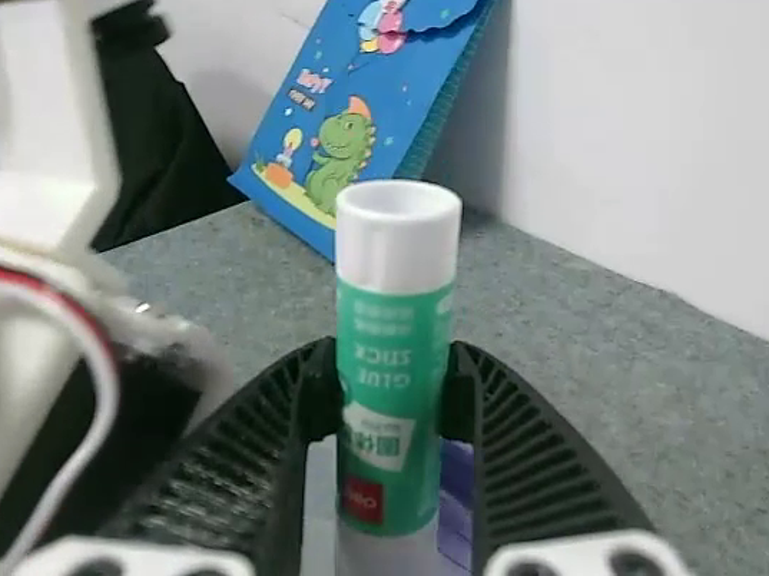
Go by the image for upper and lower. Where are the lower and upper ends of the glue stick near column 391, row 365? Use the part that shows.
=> column 382, row 575 and column 399, row 180
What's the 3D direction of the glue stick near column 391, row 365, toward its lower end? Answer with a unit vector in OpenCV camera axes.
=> (-0.03, 0.91, 0.42)
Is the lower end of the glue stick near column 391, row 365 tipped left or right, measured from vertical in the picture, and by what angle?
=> 3° left.
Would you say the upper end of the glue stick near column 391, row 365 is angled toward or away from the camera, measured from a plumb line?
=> Away.
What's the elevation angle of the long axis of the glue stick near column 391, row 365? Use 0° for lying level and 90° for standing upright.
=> 78°.
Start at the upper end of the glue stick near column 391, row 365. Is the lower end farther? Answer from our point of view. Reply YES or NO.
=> YES
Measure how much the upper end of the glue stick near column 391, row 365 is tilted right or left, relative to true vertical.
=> 7° right.
